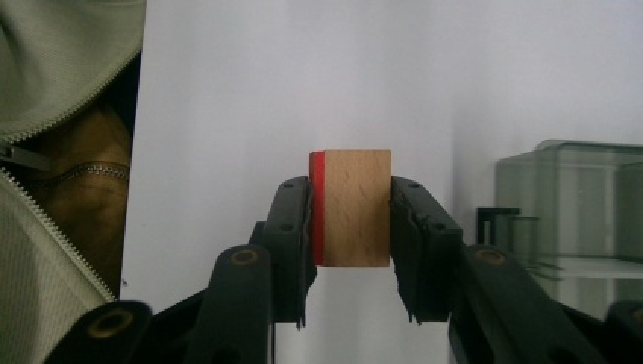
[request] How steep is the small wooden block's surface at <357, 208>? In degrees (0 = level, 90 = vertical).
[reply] 3 deg
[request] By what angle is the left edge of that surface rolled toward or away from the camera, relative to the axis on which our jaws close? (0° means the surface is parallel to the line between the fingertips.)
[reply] toward by 1 deg
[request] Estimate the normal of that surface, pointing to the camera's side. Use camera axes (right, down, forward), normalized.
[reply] [0.03, -0.01, -1.00]
